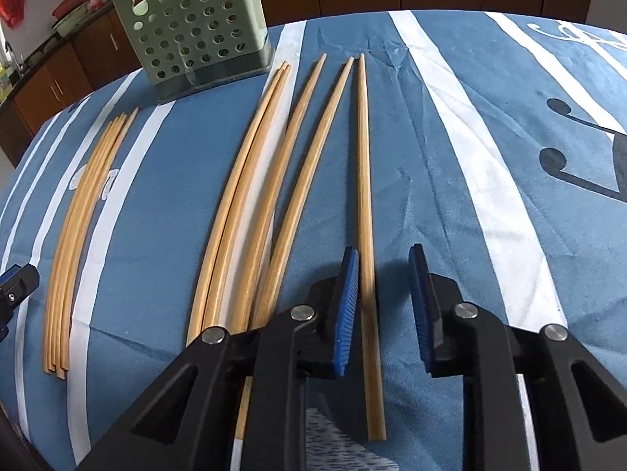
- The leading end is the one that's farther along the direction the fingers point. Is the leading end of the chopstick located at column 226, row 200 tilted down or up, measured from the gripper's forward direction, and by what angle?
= Up by 36 degrees
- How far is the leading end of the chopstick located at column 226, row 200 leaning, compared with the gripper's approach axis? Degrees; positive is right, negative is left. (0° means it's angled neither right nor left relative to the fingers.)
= -2
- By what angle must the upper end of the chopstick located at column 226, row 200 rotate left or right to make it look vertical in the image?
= Turn it left by 18 degrees
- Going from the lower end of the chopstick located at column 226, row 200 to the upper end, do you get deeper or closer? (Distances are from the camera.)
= Deeper
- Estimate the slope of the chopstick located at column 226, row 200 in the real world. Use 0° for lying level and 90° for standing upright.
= 0 degrees
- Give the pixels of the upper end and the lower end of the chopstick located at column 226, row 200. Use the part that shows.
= column 284, row 61 and column 193, row 345
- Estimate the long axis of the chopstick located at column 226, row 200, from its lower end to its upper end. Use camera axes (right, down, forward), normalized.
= x=0.10, y=-0.87, z=0.48
